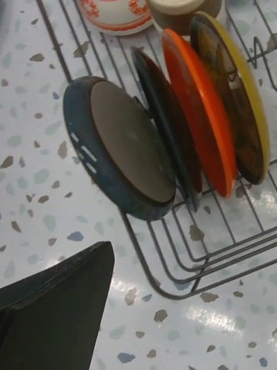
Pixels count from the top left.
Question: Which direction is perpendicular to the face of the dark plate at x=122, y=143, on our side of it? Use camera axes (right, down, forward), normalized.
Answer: (0.77, -0.44, -0.47)

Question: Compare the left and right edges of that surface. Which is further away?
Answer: right

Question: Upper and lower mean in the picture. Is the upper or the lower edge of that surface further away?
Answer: upper

